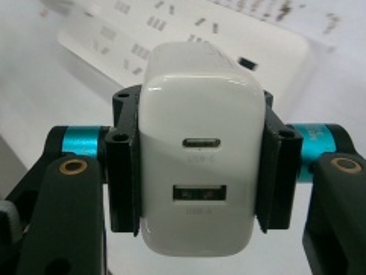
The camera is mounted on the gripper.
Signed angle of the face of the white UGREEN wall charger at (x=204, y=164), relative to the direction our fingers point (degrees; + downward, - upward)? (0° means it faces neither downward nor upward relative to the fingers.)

-2

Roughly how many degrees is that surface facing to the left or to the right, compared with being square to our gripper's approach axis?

Left by 1°

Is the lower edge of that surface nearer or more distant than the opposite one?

More distant

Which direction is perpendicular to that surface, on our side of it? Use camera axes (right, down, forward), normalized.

x=0.06, y=0.40, z=-0.92

